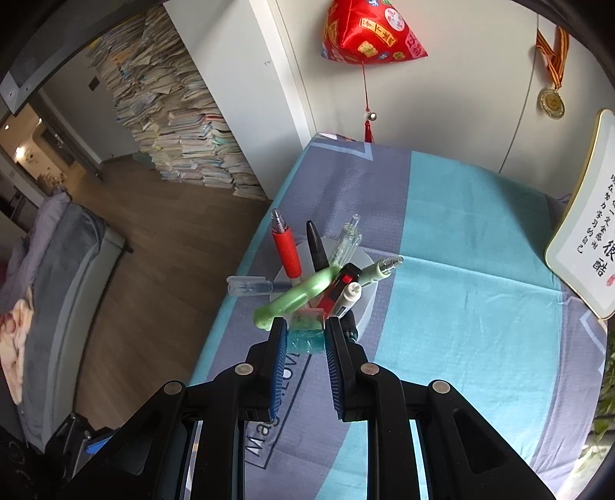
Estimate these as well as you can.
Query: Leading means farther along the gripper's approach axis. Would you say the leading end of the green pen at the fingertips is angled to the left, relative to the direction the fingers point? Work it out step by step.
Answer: Ends: right (337, 271); left (254, 323)
Axis, left to right (right, down, forward): [0.84, -0.51, 0.19]
Fingers: [-0.01, -0.20, 0.98]
Result: no
